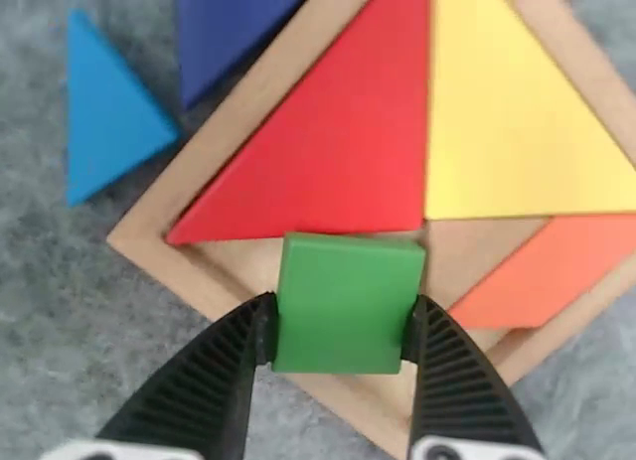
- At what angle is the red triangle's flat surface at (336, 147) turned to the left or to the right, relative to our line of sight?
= 7° to the right.
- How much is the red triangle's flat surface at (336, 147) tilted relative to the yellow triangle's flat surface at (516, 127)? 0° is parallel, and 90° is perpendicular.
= 0°.
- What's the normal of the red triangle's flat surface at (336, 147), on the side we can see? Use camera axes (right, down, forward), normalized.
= (0.08, 0.29, -0.95)
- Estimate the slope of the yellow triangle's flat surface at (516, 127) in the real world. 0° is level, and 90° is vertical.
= 1°.
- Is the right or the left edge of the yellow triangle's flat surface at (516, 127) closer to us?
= The left edge.
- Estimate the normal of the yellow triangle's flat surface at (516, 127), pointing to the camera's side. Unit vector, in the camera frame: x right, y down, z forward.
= (0.08, 0.28, -0.96)
